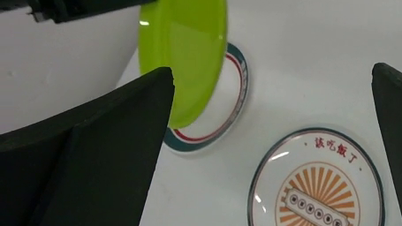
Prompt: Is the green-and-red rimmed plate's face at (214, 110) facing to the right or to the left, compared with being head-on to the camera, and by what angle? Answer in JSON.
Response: {"direction": "left", "degrees": 40}

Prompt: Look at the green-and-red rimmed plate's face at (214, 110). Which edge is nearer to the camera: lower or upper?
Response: The lower edge

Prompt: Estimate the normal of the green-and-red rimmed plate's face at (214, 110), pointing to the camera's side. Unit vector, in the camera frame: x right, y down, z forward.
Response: x=-0.64, y=-0.32, z=-0.70

